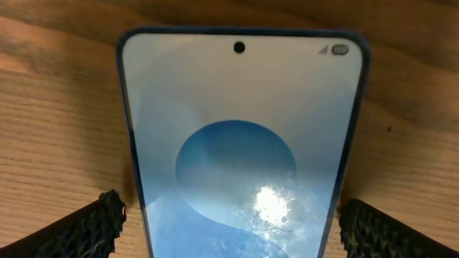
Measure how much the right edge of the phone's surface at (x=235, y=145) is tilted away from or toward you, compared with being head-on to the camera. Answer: Toward by 3°.
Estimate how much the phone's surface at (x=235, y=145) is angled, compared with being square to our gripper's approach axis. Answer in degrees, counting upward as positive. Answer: 3
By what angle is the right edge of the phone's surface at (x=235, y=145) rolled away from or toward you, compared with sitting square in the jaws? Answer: Toward by 3°.
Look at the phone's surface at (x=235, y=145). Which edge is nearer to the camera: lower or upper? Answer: Upper.
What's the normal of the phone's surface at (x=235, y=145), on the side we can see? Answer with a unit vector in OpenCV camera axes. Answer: [-0.07, 0.39, -0.92]
